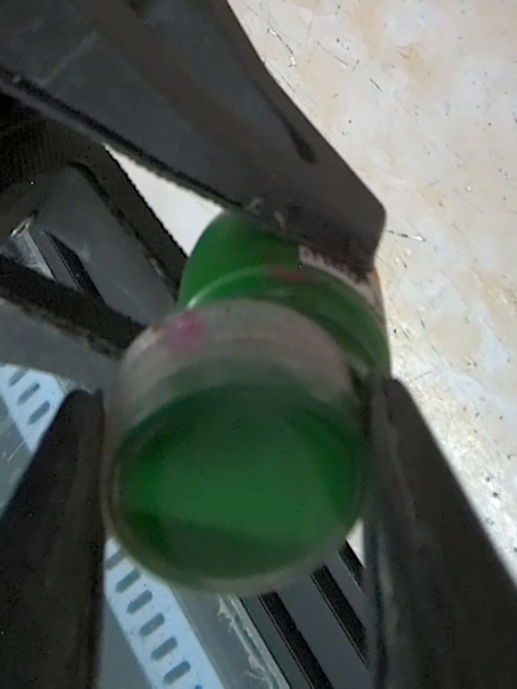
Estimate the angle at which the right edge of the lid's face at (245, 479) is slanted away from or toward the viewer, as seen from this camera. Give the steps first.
Normal (right, down, forward): x=0.11, y=0.56, z=-0.82
Result: 7 degrees away
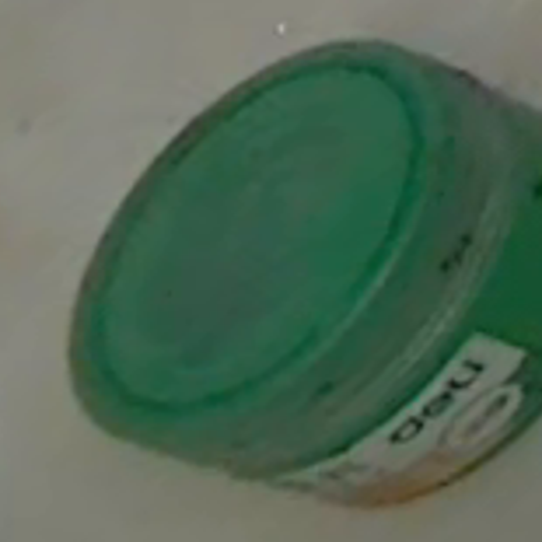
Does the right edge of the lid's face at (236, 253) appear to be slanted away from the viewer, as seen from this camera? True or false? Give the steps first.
Normal (right, down, forward): x=-0.53, y=-0.31, z=-0.79
Result: false
